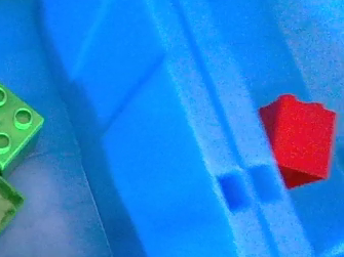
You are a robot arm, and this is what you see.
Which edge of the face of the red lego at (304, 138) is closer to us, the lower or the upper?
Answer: The lower edge.
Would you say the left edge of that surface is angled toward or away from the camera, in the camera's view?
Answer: Toward the camera.
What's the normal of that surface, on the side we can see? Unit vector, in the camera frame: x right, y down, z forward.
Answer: [0.39, -0.34, -0.86]
